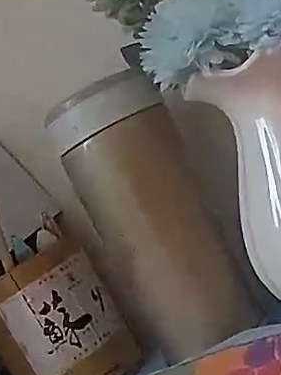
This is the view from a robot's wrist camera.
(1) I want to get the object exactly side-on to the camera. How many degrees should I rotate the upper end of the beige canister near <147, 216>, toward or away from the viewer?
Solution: turn it away from the viewer by 7°
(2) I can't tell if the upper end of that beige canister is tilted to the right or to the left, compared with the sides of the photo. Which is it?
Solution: to the left
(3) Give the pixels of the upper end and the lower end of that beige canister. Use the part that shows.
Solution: <92, 83> and <208, 352>
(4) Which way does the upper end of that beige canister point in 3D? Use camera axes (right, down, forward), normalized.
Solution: (-0.41, -0.91, -0.06)
